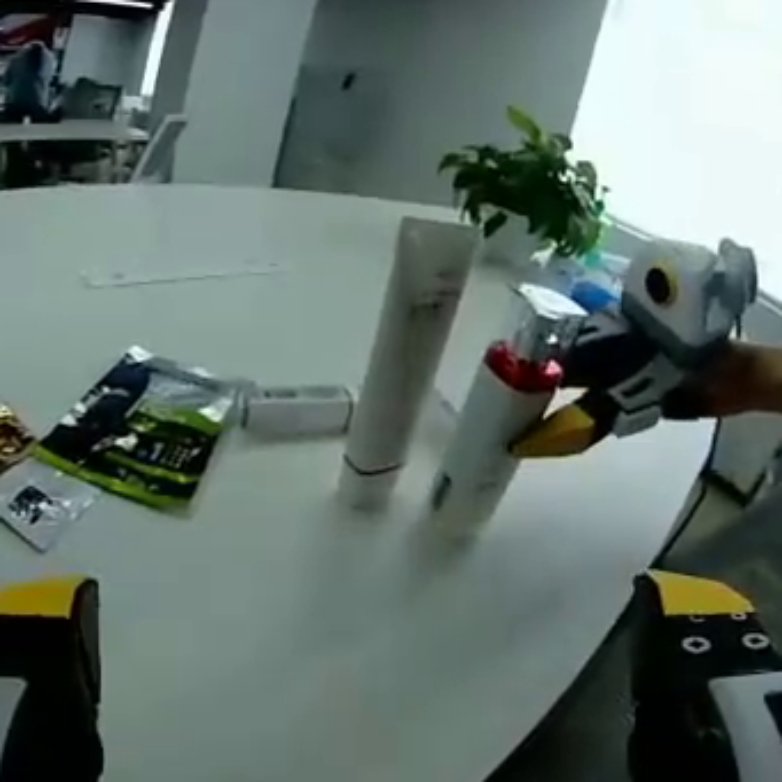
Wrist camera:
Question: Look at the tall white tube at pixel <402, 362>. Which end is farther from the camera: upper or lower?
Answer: The lower end

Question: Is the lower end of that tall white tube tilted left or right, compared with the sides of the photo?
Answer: Left

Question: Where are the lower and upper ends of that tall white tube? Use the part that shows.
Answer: <355, 505> and <448, 219>

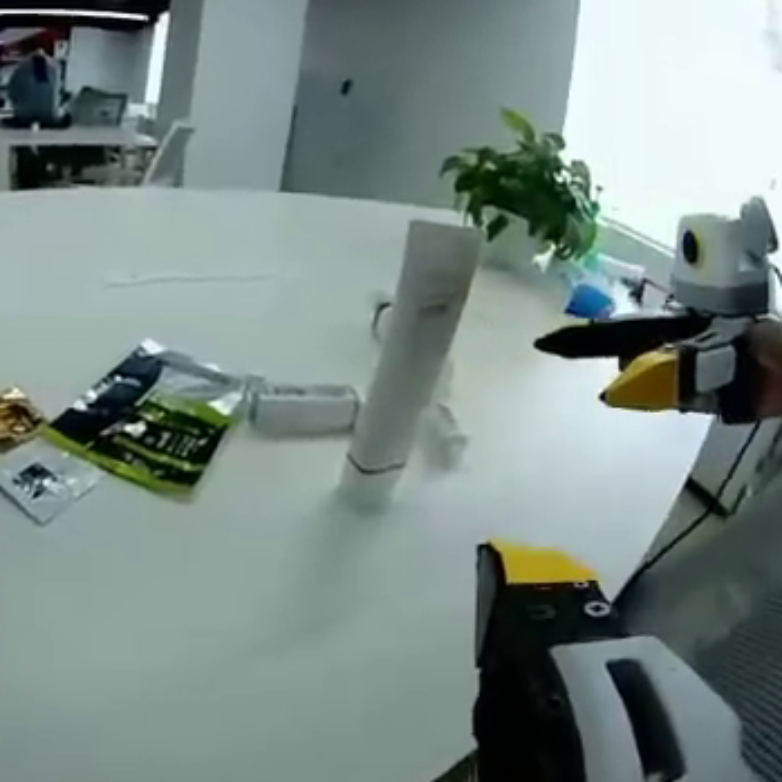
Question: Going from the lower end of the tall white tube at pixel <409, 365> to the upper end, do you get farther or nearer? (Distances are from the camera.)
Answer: Nearer

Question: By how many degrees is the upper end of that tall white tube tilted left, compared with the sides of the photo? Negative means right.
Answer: -19

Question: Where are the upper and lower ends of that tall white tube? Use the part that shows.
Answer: <452, 221> and <354, 505>

